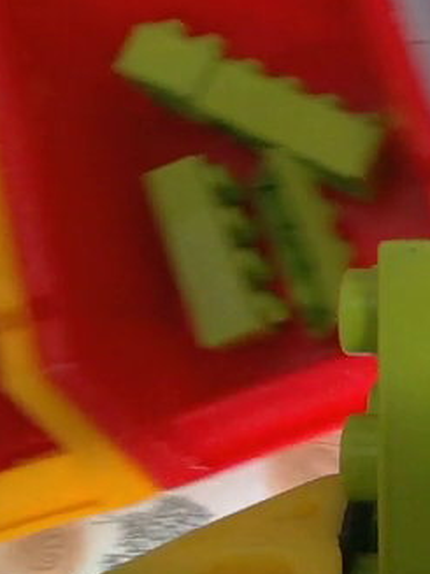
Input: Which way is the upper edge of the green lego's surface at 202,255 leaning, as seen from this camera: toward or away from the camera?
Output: Away from the camera
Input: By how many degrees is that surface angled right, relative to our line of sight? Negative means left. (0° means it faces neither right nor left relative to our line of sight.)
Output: -22
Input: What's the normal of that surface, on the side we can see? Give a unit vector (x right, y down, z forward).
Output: [-0.35, -0.13, -0.93]
